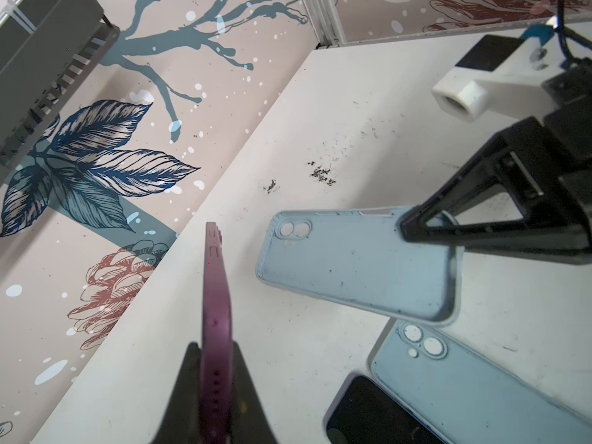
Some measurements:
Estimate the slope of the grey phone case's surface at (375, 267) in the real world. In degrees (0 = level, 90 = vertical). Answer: 3°.
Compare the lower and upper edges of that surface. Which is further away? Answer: Upper.
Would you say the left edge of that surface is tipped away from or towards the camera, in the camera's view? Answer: Away.
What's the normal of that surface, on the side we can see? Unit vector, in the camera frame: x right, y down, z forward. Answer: (-0.40, -0.42, -0.82)
